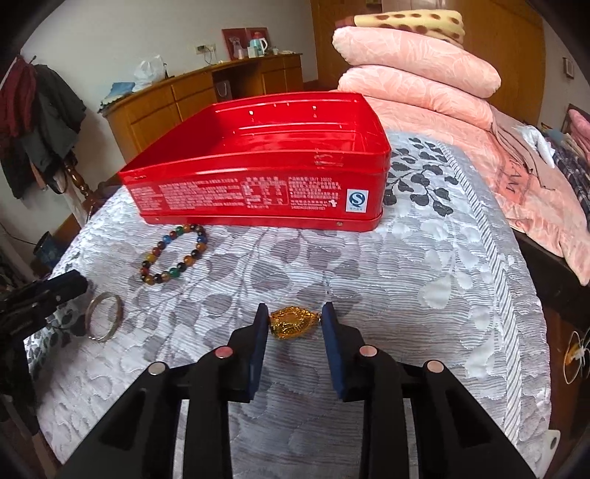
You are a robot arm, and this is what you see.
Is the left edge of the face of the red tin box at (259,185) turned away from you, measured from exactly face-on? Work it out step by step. Normal (right, down, forward): x=-0.16, y=0.73, z=-0.67
Result: yes
